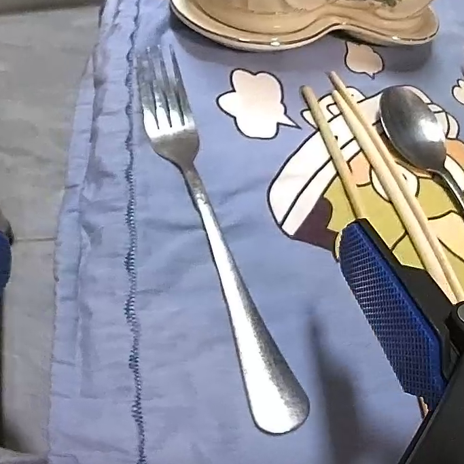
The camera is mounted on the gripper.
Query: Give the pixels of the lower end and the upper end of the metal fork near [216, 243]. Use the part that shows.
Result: [288, 431] and [144, 50]
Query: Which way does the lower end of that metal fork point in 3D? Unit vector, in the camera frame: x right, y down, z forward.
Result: (0.35, 0.85, -0.39)
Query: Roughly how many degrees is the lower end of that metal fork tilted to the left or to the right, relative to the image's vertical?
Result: 21 deg to the right
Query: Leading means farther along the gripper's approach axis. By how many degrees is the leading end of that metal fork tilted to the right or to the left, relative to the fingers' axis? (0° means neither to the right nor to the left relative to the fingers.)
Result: 18 deg to the left
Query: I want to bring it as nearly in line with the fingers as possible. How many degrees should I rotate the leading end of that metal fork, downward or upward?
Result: turn it 31 deg downward
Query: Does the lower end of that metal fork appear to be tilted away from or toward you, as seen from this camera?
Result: toward me
